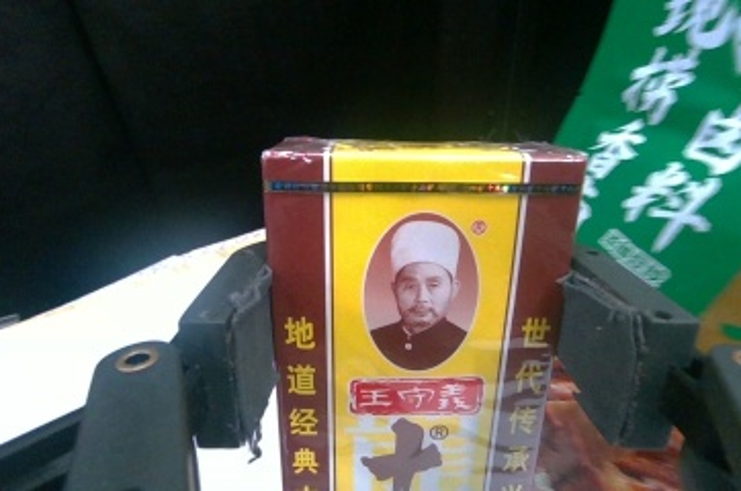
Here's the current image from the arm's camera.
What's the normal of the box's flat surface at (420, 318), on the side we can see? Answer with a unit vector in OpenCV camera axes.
[0.02, 0.27, -0.96]
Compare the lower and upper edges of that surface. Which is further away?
lower
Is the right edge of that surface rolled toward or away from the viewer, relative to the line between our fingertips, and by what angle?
away by 1 degree
